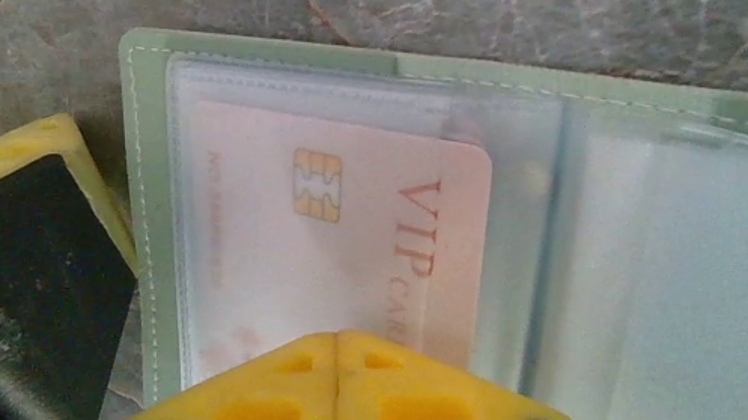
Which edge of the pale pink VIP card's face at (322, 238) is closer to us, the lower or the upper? The upper edge.
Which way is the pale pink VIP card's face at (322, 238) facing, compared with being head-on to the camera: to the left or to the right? To the left.
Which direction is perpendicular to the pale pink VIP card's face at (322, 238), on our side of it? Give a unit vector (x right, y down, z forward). [-0.47, 0.27, -0.84]
